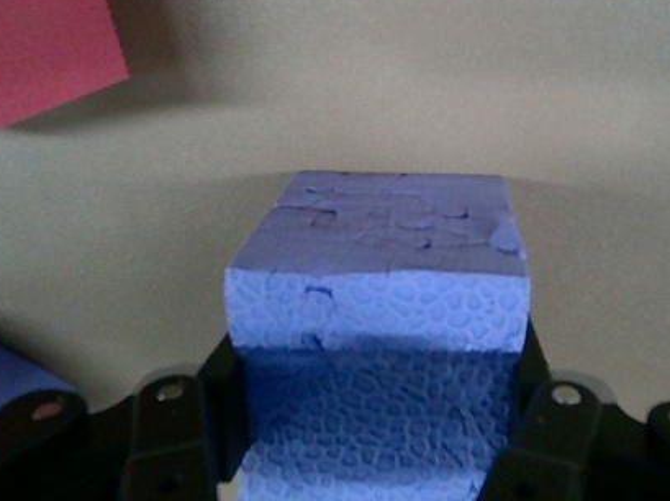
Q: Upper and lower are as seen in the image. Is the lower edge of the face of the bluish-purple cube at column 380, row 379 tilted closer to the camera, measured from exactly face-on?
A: no
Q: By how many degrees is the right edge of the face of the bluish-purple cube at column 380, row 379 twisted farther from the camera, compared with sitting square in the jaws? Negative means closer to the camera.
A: -1
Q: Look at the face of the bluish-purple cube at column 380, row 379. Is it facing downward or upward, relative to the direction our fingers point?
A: down
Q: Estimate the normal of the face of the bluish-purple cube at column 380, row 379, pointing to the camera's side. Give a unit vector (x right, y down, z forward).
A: (-0.14, 0.43, -0.89)
